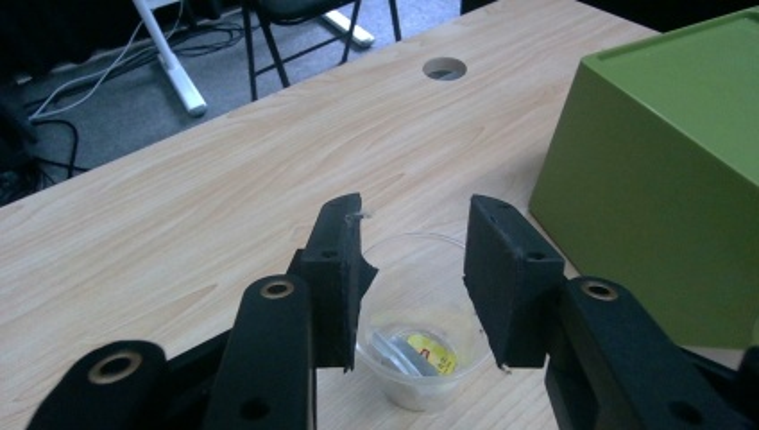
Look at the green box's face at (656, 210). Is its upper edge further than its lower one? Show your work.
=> Normal (right, down, forward): [-0.93, 0.31, -0.19]
Result: No.
